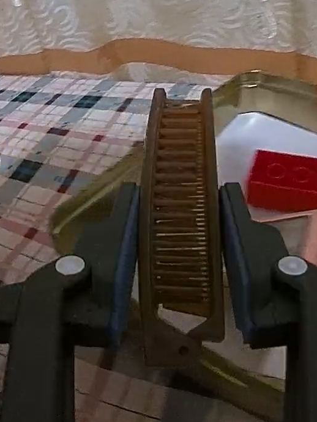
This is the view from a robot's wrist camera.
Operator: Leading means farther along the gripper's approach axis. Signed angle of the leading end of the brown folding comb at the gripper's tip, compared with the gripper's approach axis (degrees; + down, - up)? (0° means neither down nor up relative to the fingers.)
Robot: -32
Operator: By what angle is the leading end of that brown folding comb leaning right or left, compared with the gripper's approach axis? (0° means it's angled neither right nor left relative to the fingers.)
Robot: 0°
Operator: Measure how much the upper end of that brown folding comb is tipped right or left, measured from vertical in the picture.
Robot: 1° left
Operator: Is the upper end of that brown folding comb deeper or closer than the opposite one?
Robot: deeper
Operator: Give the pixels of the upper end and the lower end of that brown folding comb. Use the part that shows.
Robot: (179,89) and (182,369)
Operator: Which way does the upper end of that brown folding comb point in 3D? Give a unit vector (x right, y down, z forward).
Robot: (0.02, -0.90, 0.43)
